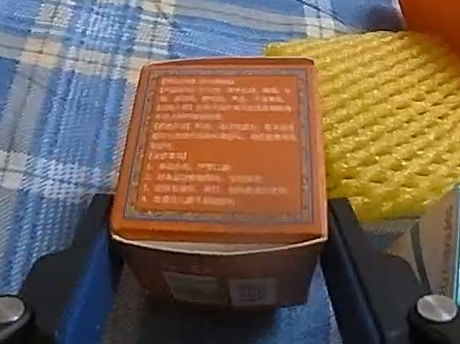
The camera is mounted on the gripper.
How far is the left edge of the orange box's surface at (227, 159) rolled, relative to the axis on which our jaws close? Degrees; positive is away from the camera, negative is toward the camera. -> 3
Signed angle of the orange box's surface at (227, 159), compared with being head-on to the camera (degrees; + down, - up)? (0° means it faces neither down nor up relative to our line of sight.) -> -35
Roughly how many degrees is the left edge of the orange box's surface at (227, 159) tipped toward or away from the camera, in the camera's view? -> away from the camera by 2 deg
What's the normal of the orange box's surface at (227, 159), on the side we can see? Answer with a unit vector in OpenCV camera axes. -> x=-0.03, y=-0.56, z=-0.83
